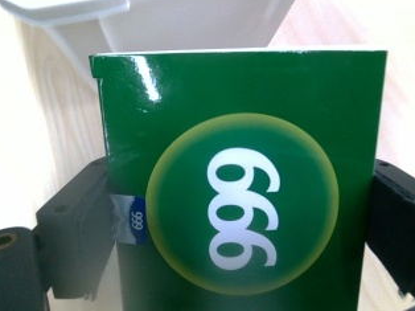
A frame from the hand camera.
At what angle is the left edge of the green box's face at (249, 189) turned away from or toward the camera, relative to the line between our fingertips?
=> 2° away from the camera.
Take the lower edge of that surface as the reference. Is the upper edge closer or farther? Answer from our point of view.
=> Closer.
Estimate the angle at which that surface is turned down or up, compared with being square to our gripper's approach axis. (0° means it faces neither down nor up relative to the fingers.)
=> 6° up.
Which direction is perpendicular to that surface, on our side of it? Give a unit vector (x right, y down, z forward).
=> [-0.04, 0.22, -0.98]
